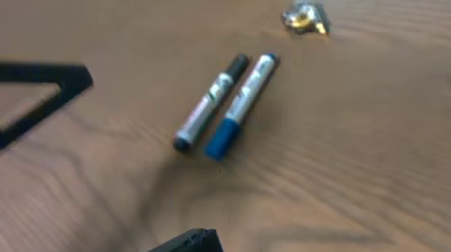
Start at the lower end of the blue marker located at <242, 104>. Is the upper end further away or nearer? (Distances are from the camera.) further away
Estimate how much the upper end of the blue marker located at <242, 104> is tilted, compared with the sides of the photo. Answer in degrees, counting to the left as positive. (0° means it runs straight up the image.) -31
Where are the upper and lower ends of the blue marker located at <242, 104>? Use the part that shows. <272, 54> and <211, 157>
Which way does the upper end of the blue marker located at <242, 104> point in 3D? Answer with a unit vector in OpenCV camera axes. (0.41, -0.75, 0.51)
